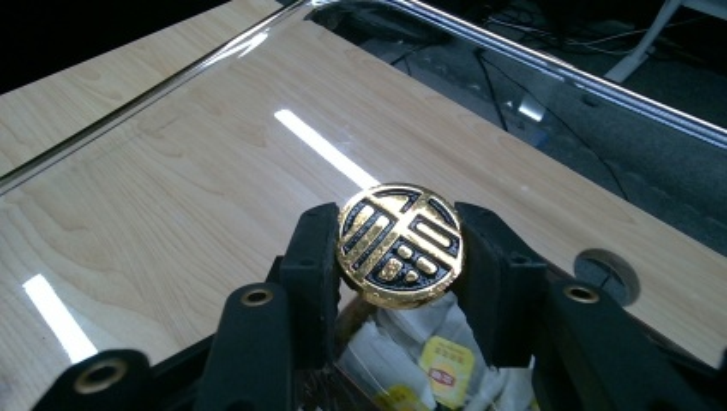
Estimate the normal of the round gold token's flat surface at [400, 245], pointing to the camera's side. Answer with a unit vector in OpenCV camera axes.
[-0.07, -0.54, -0.84]
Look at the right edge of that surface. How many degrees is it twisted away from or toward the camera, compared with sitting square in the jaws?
toward the camera by 5°
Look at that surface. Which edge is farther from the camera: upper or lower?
the upper edge
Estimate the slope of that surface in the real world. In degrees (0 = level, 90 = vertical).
6°
